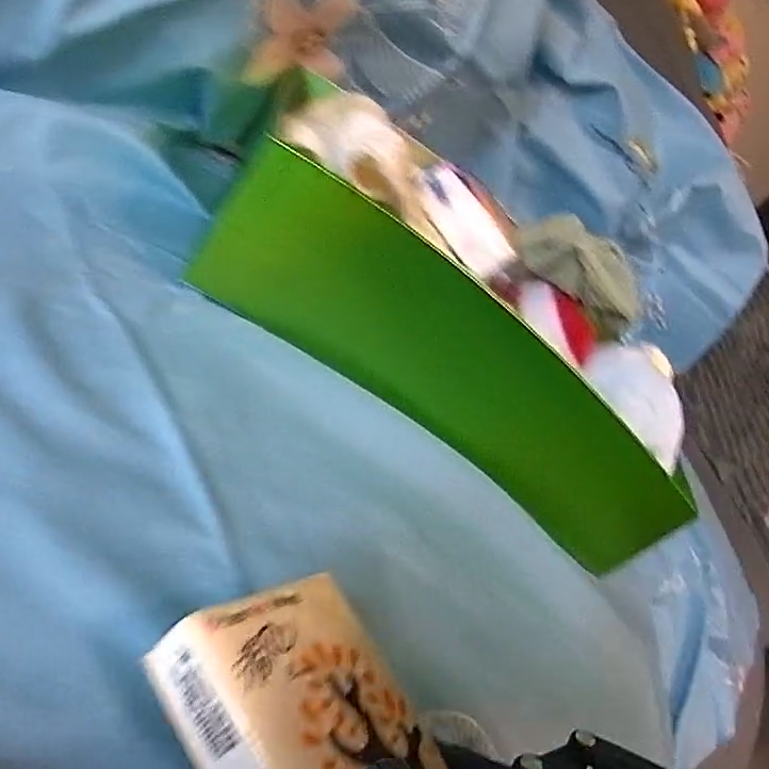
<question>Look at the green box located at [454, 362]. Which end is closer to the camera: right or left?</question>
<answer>left</answer>
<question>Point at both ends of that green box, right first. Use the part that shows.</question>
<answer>[655, 562] and [222, 198]</answer>
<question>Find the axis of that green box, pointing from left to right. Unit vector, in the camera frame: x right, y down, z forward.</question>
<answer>(0.75, 0.54, 0.40)</answer>
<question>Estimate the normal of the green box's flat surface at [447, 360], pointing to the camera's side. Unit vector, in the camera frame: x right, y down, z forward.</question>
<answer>(0.01, 0.59, -0.81)</answer>
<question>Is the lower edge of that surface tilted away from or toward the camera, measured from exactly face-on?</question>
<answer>away</answer>
